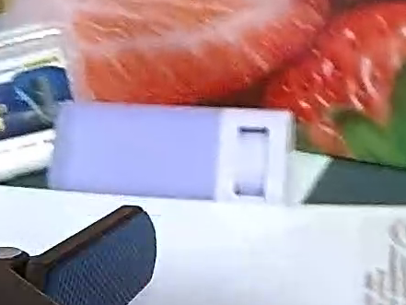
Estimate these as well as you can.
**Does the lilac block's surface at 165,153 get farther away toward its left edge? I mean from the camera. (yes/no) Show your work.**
Normal (right, down, forward): (-0.12, -0.57, -0.81)
Result: yes

